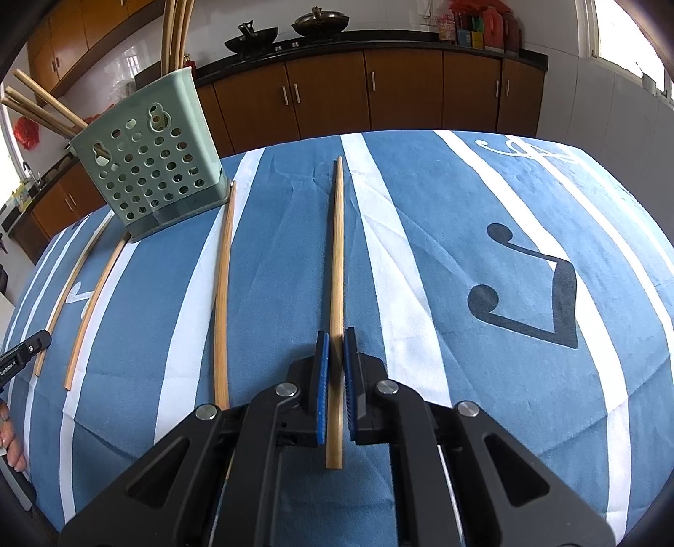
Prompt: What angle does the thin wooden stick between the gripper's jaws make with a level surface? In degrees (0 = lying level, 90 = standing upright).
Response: 0 degrees.

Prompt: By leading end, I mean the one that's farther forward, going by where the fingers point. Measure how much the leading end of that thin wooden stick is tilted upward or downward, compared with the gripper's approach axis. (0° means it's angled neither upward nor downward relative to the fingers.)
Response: Upward by 36 degrees.

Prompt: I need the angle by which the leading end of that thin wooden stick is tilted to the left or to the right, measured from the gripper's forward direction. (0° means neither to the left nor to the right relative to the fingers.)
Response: To the right by 1 degree.

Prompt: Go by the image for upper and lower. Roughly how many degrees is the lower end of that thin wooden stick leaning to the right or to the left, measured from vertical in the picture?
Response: To the left by 1 degree.

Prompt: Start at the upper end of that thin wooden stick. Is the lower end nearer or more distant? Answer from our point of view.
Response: Nearer.

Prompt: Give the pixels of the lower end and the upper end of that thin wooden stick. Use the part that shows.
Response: (334, 469) and (339, 156)

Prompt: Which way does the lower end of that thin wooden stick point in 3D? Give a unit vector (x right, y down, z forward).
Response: x=-0.01, y=0.77, z=-0.64

